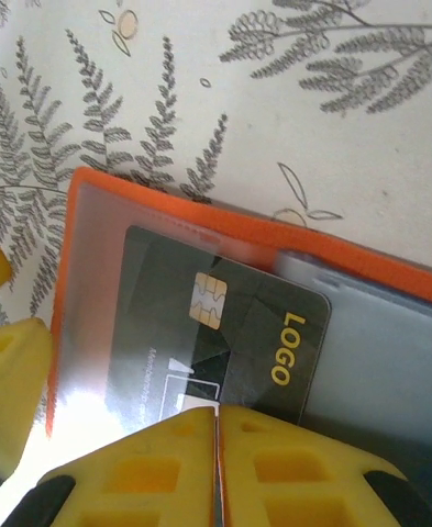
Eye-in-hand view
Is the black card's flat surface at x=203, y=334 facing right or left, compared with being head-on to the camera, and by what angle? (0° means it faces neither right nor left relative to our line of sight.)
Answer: 40 deg left
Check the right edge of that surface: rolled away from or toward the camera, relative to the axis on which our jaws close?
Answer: Toward the camera
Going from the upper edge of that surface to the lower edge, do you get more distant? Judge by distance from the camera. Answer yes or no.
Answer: Yes
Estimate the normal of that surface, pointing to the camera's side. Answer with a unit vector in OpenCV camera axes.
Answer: x=-0.61, y=0.08, z=-0.79
